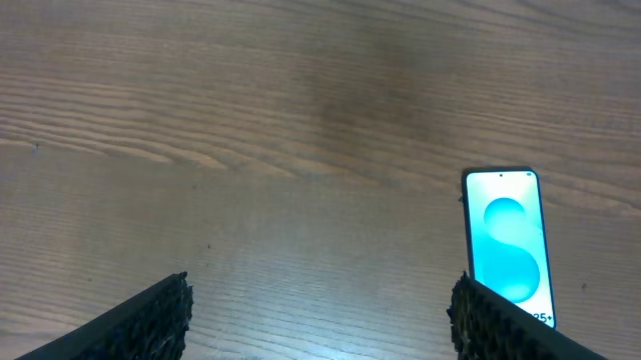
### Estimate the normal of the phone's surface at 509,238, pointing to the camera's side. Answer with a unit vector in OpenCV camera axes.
(-0.03, -0.15, -0.99)

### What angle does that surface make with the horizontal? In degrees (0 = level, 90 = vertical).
1 degree

